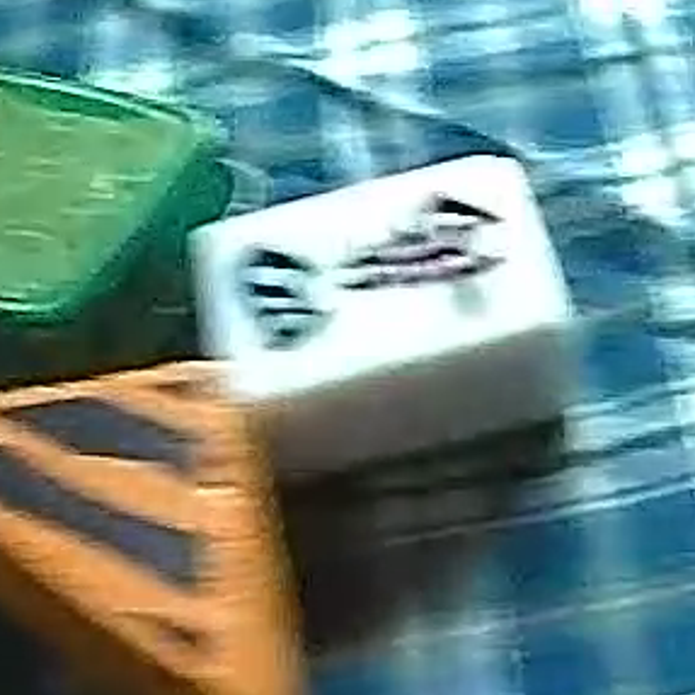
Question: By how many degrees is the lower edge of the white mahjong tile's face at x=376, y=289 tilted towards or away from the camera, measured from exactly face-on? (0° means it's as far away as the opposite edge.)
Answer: 40° towards

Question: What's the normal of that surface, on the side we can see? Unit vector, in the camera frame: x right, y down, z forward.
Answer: x=-0.17, y=-0.60, z=-0.78

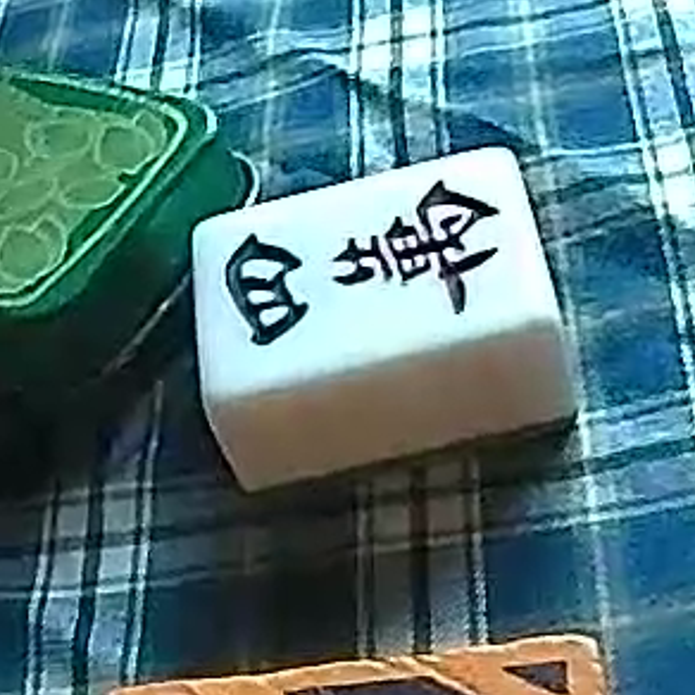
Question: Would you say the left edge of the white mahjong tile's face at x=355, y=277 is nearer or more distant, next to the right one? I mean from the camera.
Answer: more distant

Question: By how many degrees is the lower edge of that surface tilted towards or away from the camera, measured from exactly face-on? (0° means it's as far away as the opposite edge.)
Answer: 41° towards

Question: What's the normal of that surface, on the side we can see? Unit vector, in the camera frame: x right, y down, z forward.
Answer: x=-0.23, y=-0.61, z=-0.76

